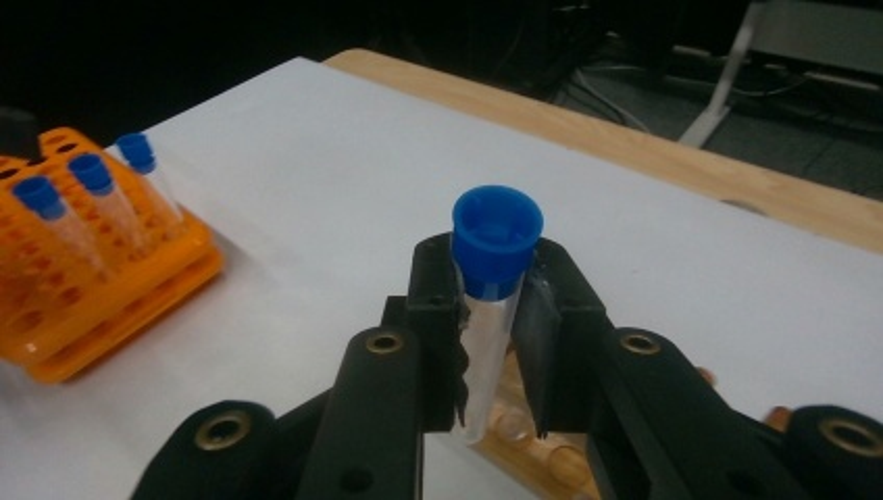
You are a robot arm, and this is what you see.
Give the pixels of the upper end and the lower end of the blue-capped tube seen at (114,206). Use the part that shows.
(79,155) and (146,254)
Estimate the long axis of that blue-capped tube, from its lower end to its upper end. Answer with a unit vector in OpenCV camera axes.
[0.10, -0.60, -0.79]
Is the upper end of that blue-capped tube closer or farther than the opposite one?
Closer
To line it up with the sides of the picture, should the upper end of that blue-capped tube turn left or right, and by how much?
Turn it right by 34 deg
